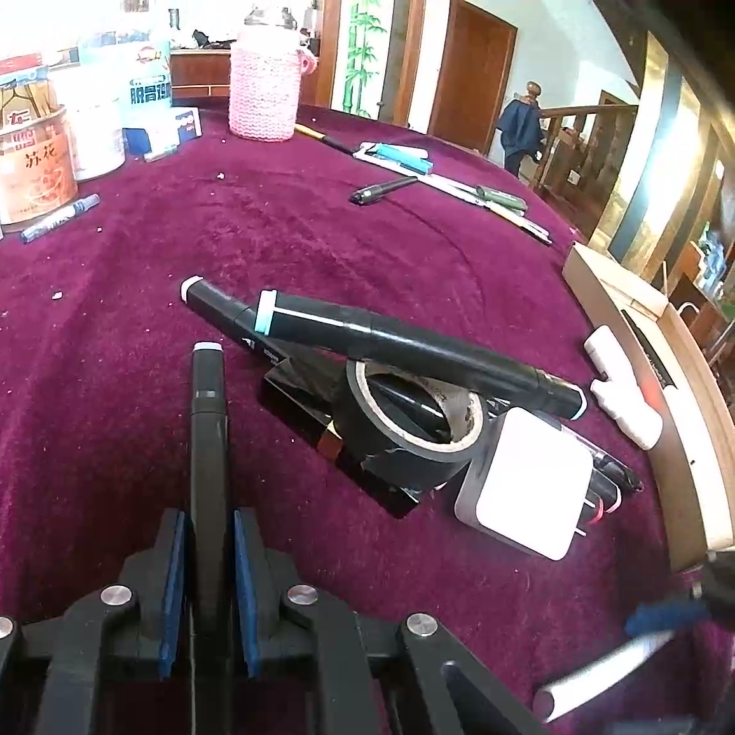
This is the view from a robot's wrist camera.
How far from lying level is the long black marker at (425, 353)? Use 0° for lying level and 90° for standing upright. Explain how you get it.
Ends: left (256, 311); right (585, 410)
Axis, right to left (right, down, forward): [-0.93, -0.22, -0.28]
Up: [0.32, -0.65, -0.69]
Result: 2°
